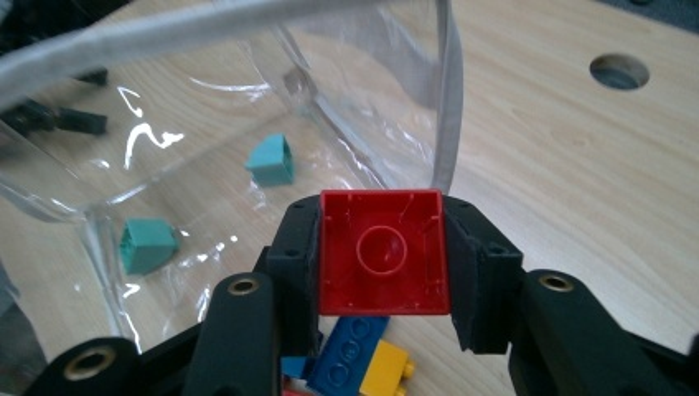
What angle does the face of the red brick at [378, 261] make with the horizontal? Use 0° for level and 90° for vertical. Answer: 15°.
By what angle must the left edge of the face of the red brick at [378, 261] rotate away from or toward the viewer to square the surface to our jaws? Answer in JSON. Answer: {"turn": "toward", "degrees": 2}
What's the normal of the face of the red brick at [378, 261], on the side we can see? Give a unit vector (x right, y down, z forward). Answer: (-0.02, -0.26, -0.97)
